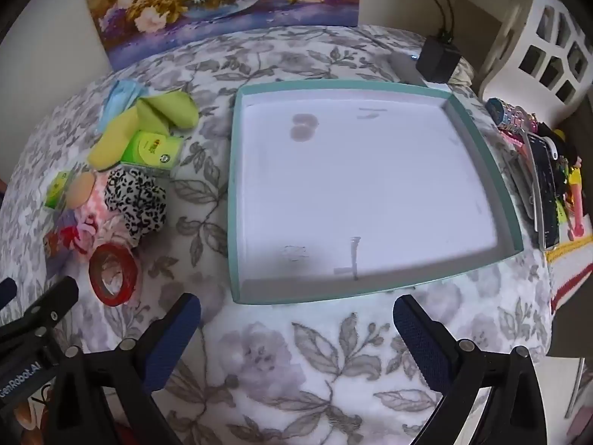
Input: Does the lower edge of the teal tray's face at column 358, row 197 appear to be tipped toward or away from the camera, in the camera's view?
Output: toward
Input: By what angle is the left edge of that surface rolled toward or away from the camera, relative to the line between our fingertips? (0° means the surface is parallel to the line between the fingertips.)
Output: 2° away
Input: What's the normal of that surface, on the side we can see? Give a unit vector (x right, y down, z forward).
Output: (-0.02, -0.35, -0.94)
